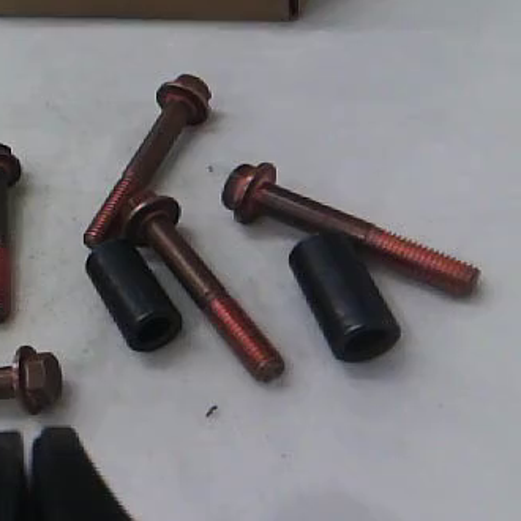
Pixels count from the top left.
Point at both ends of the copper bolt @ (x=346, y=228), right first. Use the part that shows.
(x=478, y=282) and (x=227, y=181)
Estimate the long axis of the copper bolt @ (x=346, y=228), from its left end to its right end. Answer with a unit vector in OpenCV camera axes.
[0.85, 0.41, -0.33]
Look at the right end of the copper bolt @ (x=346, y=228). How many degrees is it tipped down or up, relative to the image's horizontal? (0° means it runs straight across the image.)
down by 22°
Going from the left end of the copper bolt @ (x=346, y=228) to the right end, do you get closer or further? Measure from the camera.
closer
